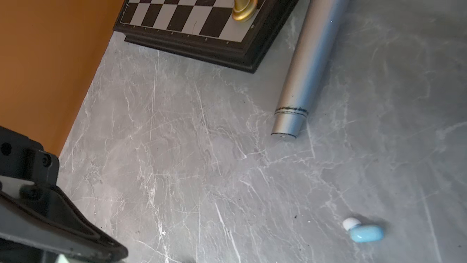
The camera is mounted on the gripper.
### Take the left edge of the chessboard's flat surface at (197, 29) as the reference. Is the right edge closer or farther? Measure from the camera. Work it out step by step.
Normal (right, down, forward): x=-0.37, y=-0.35, z=-0.86
Result: closer

